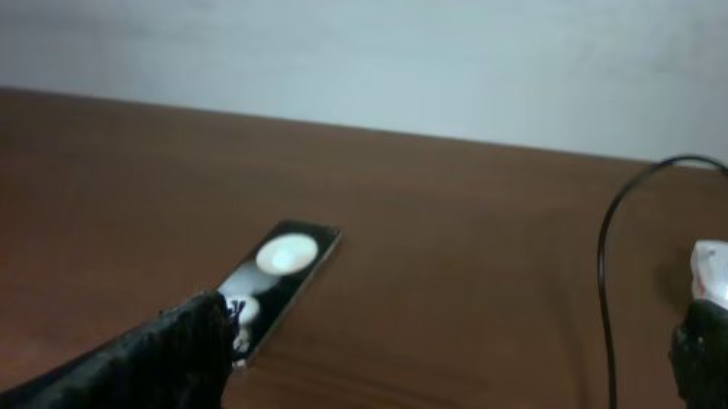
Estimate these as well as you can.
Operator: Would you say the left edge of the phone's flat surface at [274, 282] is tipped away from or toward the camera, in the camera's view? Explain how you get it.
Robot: Normal (right, down, forward): [-0.08, -0.82, -0.56]
Result: away from the camera
